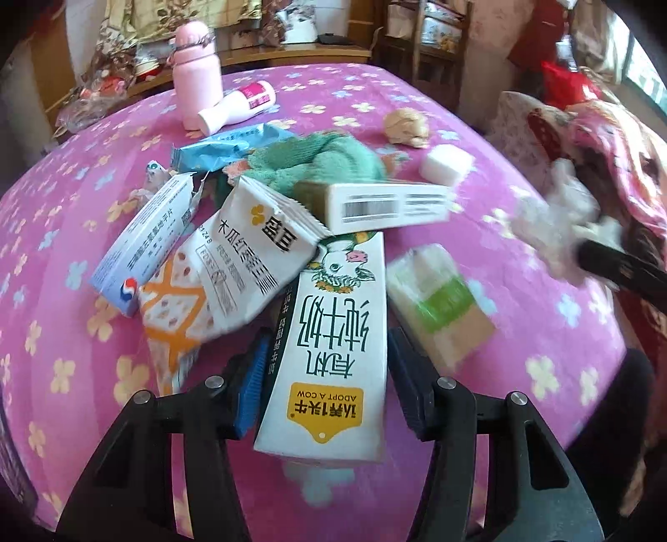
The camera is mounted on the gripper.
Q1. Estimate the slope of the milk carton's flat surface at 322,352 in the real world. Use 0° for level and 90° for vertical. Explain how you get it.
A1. Normal (right, down, forward): x=0.01, y=-0.63, z=-0.78
Up: x=0.07, y=-0.54, z=-0.84
Result: 7°

